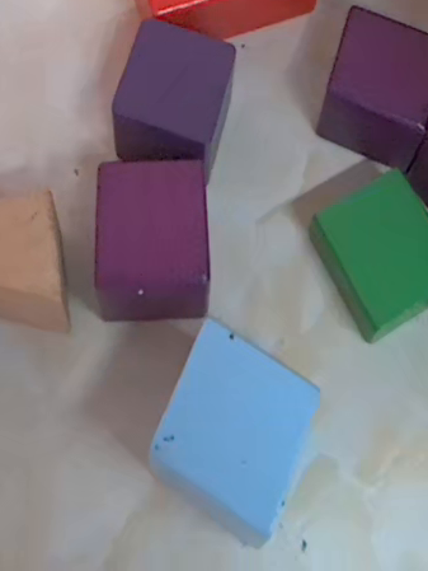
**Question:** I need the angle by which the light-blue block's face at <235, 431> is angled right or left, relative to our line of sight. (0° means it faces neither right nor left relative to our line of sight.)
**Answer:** right by 2 degrees

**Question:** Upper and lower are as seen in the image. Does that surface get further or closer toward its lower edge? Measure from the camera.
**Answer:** closer

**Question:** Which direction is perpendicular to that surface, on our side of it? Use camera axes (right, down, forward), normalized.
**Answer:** (0.02, -0.27, -0.96)

